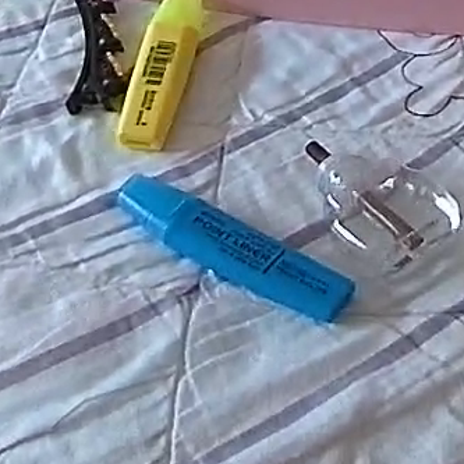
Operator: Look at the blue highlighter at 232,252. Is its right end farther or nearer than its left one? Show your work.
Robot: Ends: right 349,308; left 119,188
Axis, left to right (right, down, forward): x=0.82, y=0.46, z=-0.35
Result: nearer
